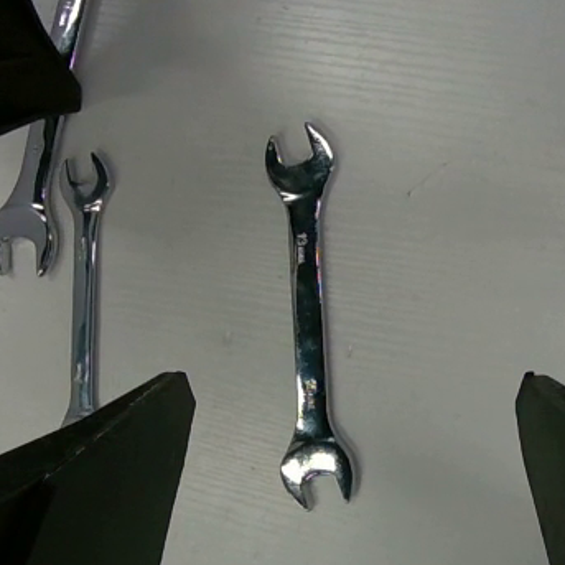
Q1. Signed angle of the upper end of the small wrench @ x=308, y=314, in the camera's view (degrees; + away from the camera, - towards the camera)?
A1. -5

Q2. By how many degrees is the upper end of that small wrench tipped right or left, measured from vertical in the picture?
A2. 3 degrees left

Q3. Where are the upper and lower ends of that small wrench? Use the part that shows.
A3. x=298, y=124 and x=318, y=507

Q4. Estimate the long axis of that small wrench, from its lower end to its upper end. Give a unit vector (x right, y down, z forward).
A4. x=-0.05, y=-1.00, z=-0.03

